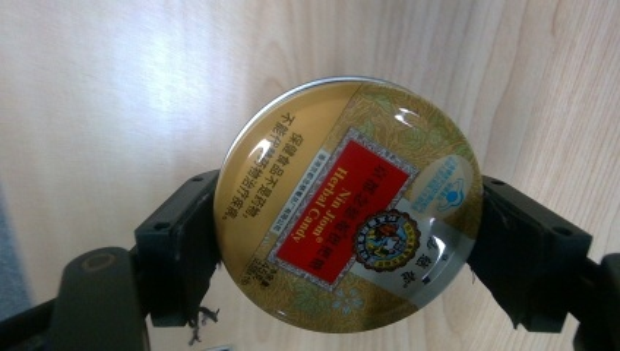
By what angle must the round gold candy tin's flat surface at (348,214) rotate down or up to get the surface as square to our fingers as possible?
turn it 1 degree down
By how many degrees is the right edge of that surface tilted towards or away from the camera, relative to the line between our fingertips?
2 degrees away
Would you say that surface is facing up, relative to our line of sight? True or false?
false
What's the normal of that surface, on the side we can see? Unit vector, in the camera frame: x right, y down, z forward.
(0.05, 0.28, -0.96)
